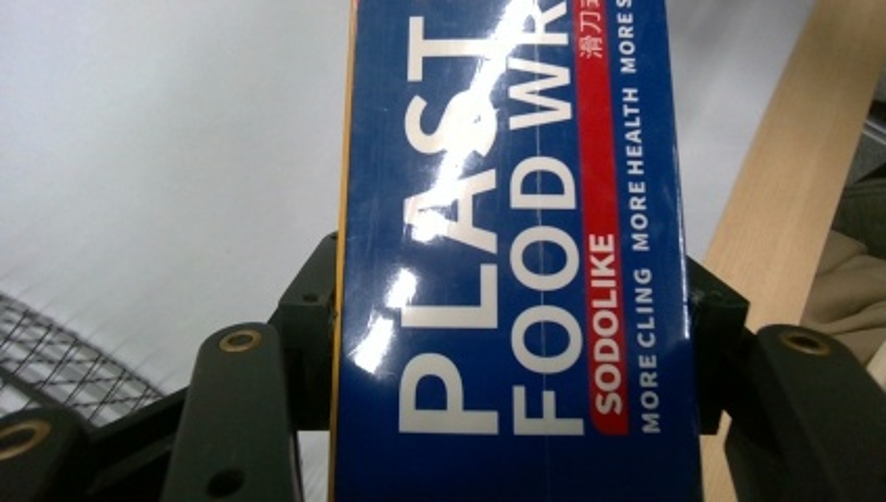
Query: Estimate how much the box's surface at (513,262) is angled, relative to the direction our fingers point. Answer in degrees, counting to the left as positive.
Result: 4
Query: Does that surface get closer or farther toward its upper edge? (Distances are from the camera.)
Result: farther
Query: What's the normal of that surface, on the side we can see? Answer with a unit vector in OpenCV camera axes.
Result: (-0.05, -0.21, -0.98)
